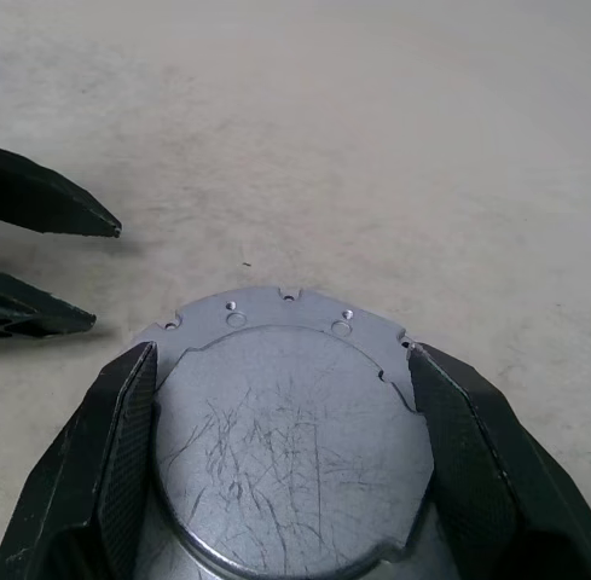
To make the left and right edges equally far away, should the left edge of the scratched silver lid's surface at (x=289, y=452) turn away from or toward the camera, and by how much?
Turn it away from the camera by 4°
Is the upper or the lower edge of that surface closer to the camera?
The lower edge
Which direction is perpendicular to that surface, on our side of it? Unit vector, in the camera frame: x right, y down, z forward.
(0.07, -0.71, -0.70)
